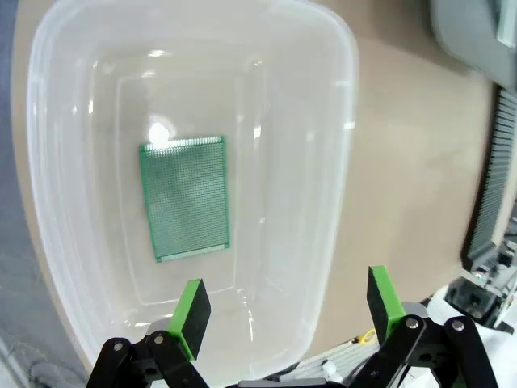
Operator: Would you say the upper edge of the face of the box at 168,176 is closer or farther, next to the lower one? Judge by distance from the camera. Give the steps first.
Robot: Normal (right, down, forward): [0.40, 0.31, -0.86]
Result: closer
